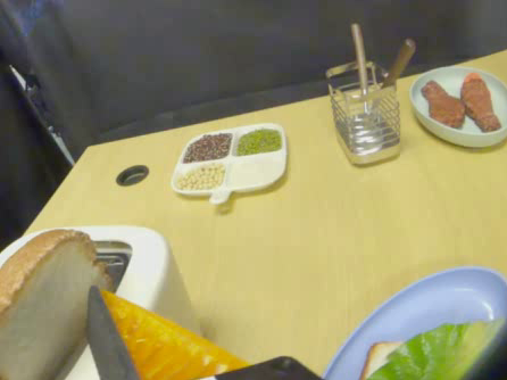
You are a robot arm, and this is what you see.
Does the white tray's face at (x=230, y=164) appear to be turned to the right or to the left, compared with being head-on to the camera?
To the left
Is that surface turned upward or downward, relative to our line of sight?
Upward
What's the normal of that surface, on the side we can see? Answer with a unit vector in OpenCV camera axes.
(-0.16, -0.75, -0.64)
